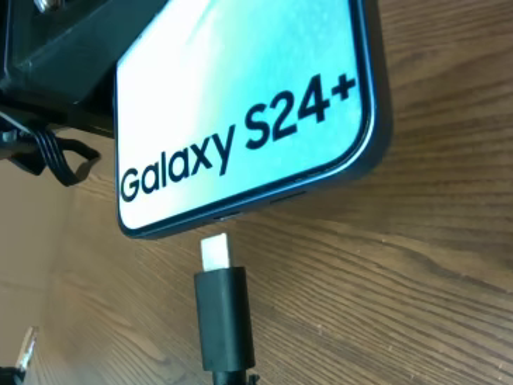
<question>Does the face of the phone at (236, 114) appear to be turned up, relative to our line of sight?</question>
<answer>Yep.</answer>
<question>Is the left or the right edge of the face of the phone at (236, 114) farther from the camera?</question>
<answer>Left.</answer>
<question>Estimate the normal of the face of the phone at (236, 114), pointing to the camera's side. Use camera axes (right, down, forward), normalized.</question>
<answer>[-0.65, -0.17, -0.74]</answer>
